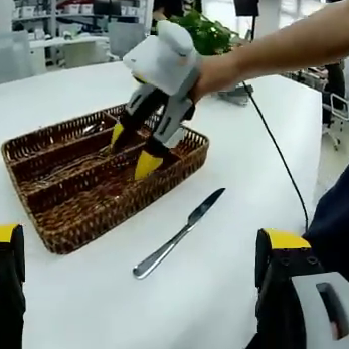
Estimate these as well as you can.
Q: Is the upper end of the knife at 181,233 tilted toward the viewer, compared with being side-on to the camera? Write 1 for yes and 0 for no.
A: 0
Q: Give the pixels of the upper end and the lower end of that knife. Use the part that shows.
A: 221,185 and 136,277
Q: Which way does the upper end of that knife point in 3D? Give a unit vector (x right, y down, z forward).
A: [0.56, -0.46, 0.69]
